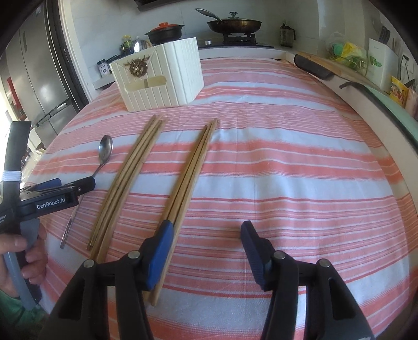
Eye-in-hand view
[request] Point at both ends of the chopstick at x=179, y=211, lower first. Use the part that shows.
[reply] x=155, y=306 and x=209, y=116
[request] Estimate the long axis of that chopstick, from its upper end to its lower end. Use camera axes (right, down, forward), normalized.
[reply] (-0.17, 0.75, -0.64)
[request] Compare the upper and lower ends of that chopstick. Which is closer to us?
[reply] the lower end
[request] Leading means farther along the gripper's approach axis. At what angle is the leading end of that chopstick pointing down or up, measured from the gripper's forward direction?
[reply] up by 39°
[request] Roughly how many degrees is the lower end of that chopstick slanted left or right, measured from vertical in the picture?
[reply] left by 16°
